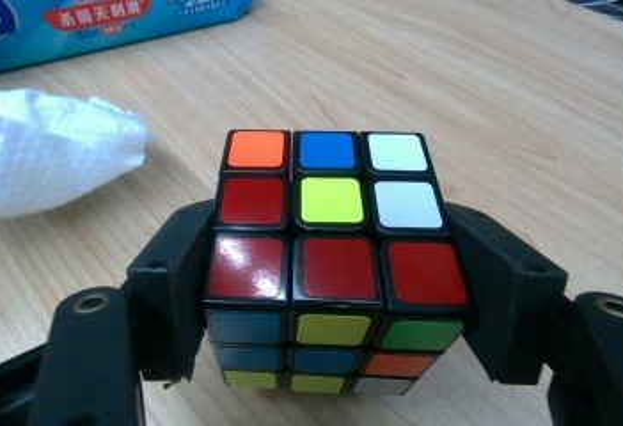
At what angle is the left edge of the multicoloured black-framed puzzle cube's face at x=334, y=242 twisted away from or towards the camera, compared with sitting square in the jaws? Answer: 0°
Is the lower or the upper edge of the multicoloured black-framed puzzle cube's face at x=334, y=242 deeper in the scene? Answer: upper
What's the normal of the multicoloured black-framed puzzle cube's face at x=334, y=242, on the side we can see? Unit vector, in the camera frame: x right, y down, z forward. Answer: x=0.06, y=-0.60, z=-0.80
